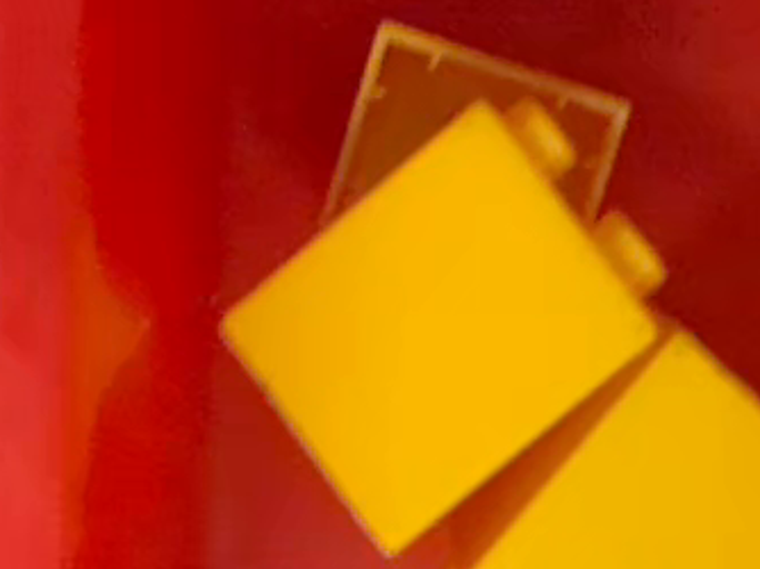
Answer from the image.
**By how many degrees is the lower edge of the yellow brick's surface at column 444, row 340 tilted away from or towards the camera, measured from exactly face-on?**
away by 7 deg

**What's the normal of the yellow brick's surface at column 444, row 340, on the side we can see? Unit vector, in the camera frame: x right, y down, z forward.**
[-0.01, 0.10, -1.00]

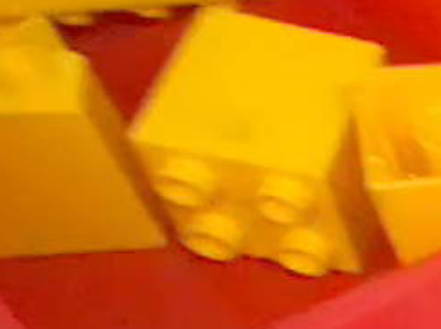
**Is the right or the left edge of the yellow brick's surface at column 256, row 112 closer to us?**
right

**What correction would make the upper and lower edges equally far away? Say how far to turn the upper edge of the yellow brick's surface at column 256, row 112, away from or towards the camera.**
turn it towards the camera by 44 deg

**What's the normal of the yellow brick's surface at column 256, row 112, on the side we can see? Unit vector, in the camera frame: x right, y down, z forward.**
[-0.20, -0.66, -0.72]

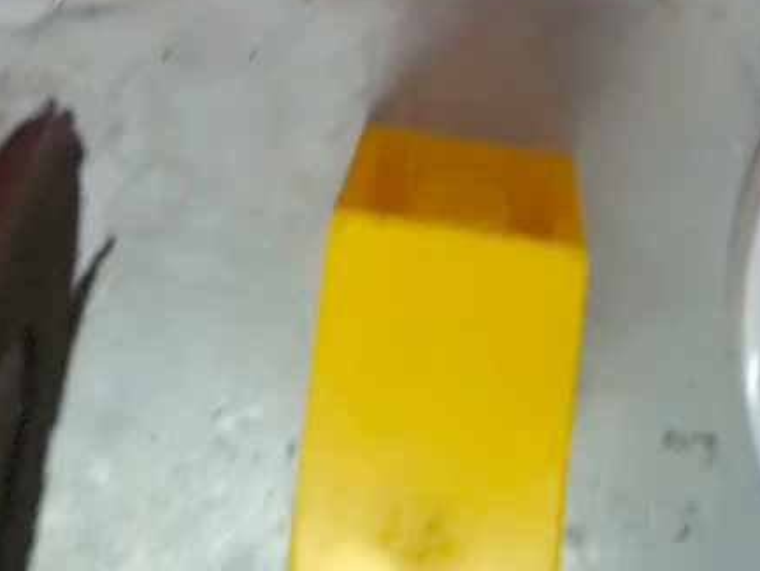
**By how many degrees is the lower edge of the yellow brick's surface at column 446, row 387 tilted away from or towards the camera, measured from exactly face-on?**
away by 29 deg

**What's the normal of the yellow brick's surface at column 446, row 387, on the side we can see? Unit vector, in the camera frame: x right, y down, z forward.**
[-0.09, 0.43, -0.90]

